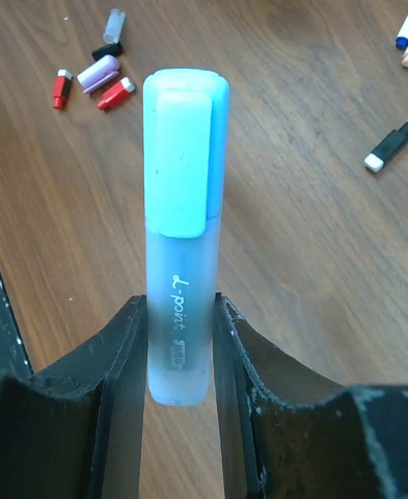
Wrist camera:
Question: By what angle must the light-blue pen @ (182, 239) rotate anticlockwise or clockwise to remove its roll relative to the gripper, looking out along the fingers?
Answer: Turn it anticlockwise by 2°.

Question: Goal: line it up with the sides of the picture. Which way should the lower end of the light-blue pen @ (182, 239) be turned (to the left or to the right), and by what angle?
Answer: Turn it to the right by 2°.

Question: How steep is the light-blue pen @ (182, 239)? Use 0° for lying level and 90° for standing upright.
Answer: 33°.

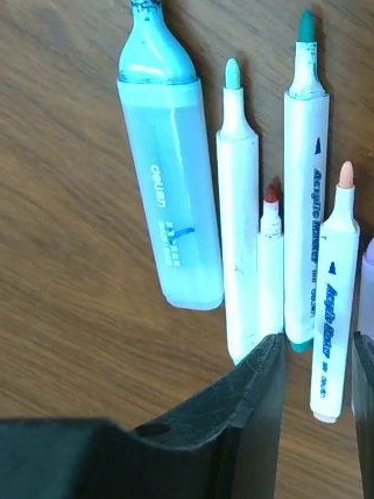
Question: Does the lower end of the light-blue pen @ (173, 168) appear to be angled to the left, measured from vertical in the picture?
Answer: No.

